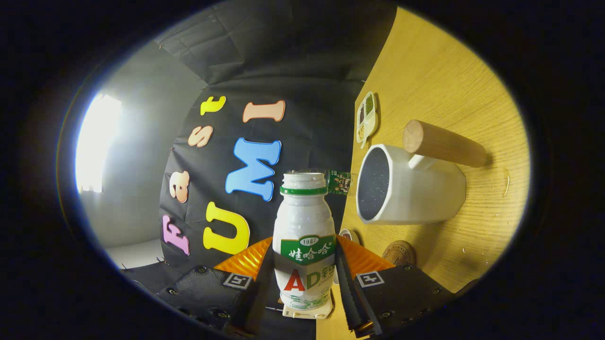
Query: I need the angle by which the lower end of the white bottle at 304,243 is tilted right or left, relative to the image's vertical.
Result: 0°
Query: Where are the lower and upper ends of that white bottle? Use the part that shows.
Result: 304,310 and 305,172
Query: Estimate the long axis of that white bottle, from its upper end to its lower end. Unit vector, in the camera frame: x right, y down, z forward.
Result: x=-0.01, y=0.98, z=-0.18
